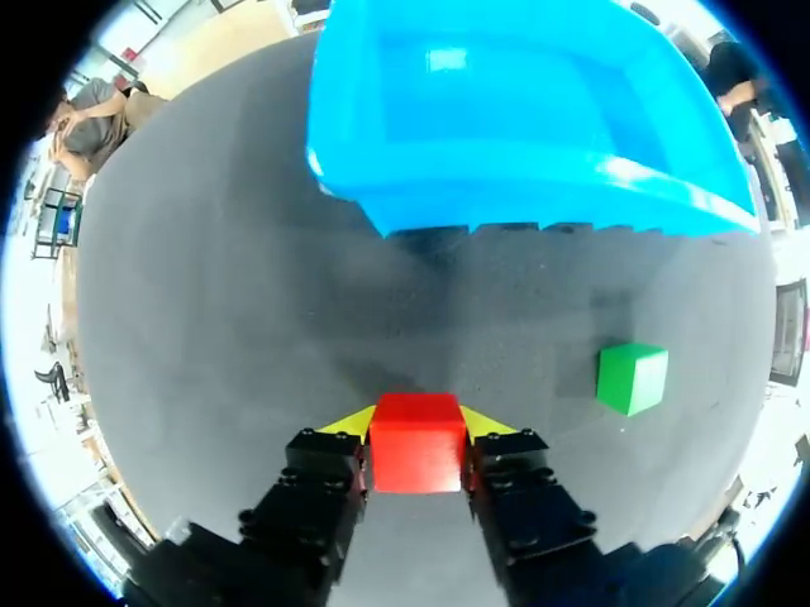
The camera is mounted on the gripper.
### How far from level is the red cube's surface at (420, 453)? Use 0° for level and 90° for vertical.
5°

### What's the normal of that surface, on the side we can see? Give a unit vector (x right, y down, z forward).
(-0.05, -0.07, -1.00)

